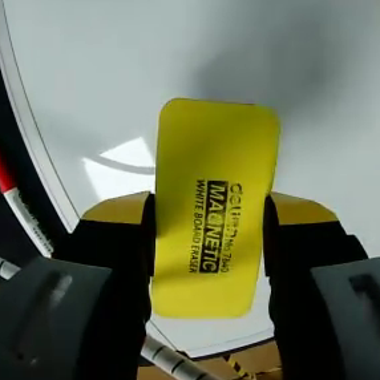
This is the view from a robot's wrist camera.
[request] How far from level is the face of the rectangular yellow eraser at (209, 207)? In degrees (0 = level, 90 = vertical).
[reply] 4 degrees
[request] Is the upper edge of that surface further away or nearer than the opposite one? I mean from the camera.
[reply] Nearer
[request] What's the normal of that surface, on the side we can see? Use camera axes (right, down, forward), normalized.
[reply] (-0.02, 0.31, -0.95)
